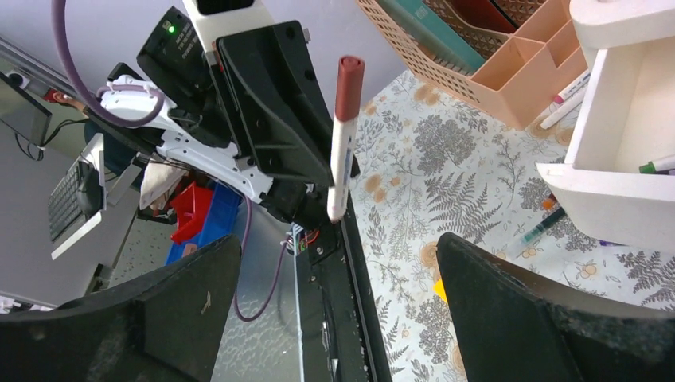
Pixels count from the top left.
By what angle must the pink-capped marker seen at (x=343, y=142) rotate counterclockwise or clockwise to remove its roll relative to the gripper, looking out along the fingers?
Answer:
turn it counterclockwise by 4 degrees
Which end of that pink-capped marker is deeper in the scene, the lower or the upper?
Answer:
the lower end
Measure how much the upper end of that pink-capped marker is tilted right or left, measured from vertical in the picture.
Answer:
right by 5 degrees
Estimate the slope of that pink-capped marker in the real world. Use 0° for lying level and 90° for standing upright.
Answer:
45 degrees
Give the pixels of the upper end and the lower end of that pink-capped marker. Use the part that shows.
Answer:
(x=351, y=56) and (x=336, y=222)
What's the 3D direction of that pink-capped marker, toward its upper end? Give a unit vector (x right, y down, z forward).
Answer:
[0.06, -0.66, -0.75]
